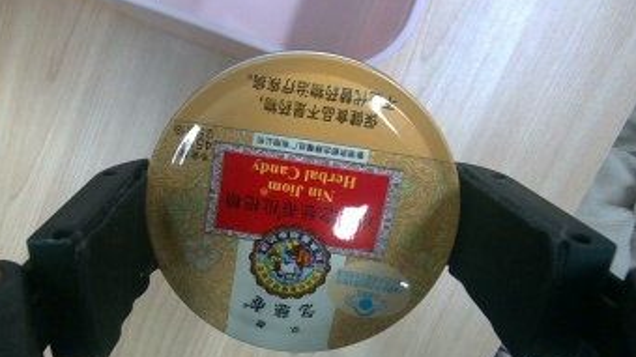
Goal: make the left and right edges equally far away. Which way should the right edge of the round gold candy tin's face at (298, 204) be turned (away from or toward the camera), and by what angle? Turn it toward the camera by 3°
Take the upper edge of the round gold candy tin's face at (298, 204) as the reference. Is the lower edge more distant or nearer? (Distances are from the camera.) More distant
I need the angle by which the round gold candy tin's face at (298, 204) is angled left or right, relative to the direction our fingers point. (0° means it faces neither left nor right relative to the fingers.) Left by 3°
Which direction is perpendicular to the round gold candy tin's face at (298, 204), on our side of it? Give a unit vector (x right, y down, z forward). [0.09, 0.22, -0.97]
